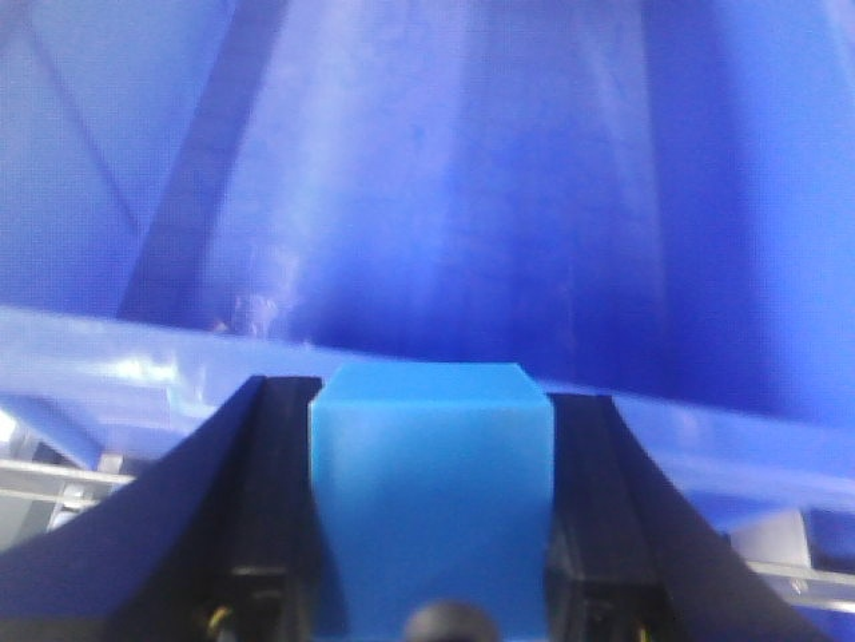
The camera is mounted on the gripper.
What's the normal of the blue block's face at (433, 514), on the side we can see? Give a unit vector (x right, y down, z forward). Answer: (0.05, 0.16, -0.99)
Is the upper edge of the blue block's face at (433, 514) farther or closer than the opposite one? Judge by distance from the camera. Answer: Closer.
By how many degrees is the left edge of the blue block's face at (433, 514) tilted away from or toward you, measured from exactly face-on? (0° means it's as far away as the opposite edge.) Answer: Toward by 4°.
